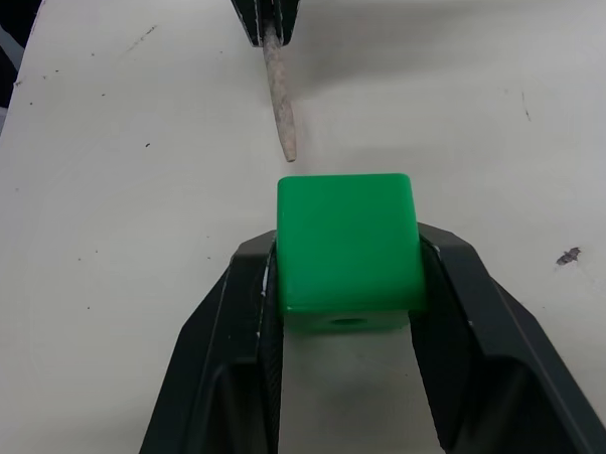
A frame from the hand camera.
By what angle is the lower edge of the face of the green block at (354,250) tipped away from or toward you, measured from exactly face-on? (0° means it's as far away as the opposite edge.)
20° toward me

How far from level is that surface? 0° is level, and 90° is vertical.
1°

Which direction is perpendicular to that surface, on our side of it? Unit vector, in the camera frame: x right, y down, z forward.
[-0.06, -0.39, -0.92]

